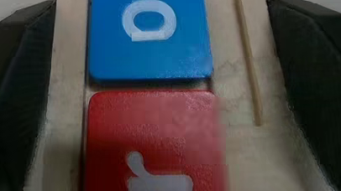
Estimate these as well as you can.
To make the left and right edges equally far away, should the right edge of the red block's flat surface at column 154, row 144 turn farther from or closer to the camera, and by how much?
Turn it 2 deg closer to the camera.
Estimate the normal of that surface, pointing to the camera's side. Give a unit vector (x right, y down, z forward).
[0.09, -0.13, -0.99]
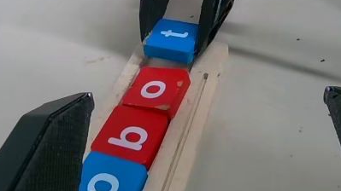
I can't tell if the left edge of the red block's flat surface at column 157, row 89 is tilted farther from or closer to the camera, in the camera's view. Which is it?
Farther from the camera.
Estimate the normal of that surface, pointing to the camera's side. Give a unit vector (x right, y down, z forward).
[-0.12, -0.71, -0.70]
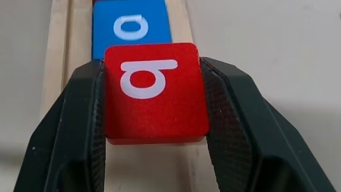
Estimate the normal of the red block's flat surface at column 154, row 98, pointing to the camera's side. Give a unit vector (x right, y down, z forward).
[0.06, -0.39, -0.92]
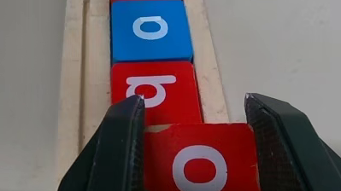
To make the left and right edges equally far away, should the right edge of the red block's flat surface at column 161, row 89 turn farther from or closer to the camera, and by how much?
Turn it 5 deg closer to the camera.
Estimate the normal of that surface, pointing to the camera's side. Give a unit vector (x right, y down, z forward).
[0.11, -0.45, -0.88]
